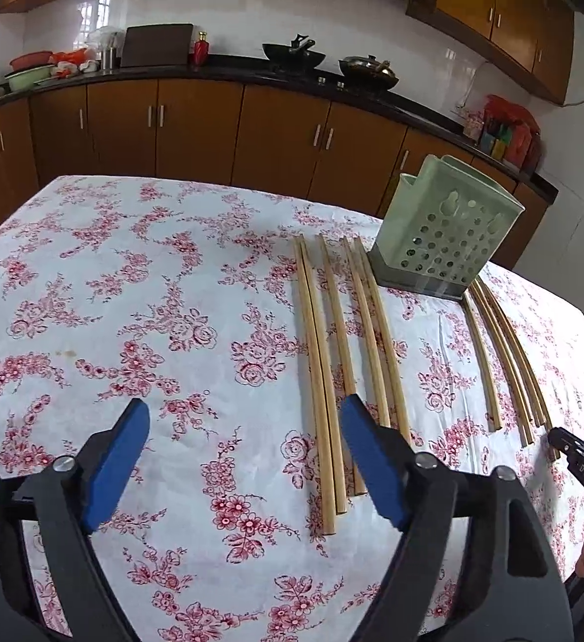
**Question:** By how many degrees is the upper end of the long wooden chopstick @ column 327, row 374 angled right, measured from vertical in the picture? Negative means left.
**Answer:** -8

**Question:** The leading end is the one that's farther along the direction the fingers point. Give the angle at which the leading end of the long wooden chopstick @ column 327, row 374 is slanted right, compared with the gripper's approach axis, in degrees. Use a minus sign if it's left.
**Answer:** 2

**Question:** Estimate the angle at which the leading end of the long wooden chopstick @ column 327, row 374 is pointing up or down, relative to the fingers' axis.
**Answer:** Up by 32 degrees

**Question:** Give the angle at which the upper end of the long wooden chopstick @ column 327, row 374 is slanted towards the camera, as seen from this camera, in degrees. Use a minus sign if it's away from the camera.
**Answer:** -40

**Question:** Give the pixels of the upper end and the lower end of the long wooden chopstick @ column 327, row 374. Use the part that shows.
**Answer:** column 301, row 235 and column 341, row 513

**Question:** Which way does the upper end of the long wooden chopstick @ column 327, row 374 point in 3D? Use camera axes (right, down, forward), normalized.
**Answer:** [-0.07, -0.73, 0.68]

